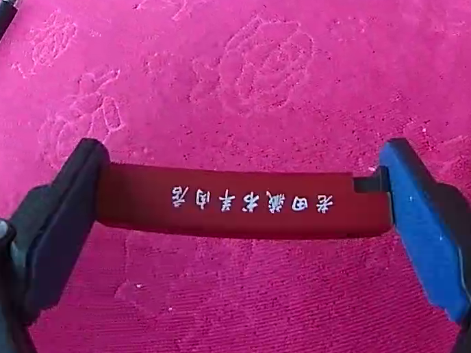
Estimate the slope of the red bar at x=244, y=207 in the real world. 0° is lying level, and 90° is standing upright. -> 19 degrees
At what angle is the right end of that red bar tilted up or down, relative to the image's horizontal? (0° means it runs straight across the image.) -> 3 degrees down
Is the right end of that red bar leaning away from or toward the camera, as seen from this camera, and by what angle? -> 1 degree toward
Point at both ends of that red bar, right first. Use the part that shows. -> x=392, y=207 and x=97, y=191
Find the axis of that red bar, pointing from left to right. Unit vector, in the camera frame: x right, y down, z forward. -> [1.00, 0.06, -0.04]
